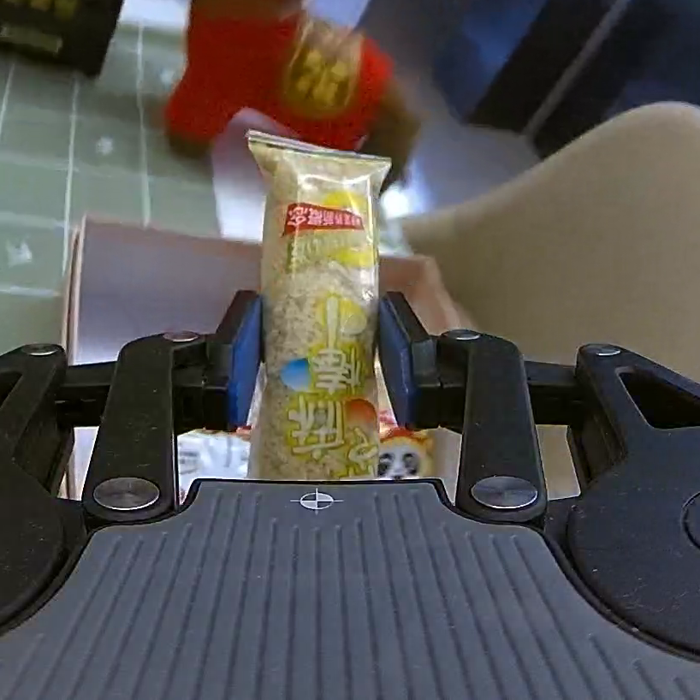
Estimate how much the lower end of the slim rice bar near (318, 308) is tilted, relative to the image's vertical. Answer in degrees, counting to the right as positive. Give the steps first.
Ends: lower (313, 481); upper (322, 134)
Result: -1
